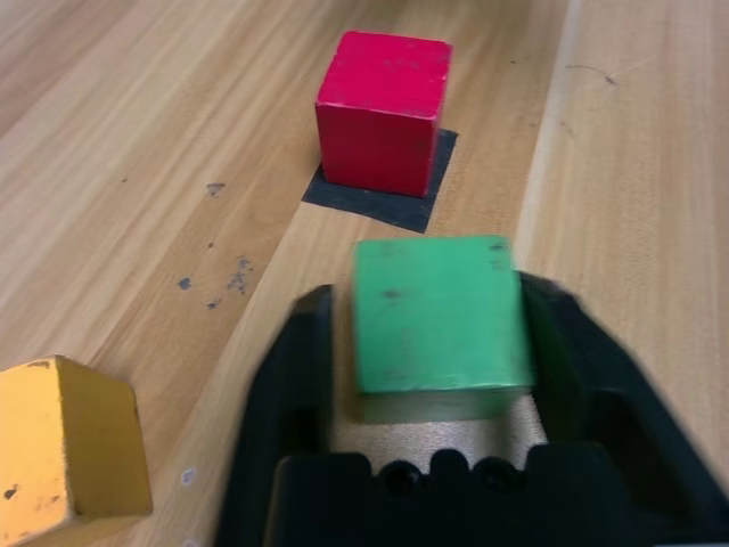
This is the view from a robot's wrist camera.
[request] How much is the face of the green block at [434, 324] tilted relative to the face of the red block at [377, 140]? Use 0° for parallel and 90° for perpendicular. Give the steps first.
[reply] Normal (right, down, forward): [-0.01, -0.47, -0.88]
Other normal: [-0.21, 0.83, -0.52]
Result: 86°
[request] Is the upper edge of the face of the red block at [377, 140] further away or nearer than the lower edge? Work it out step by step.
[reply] Normal (right, down, forward): [-0.21, 0.83, -0.52]
Result: nearer
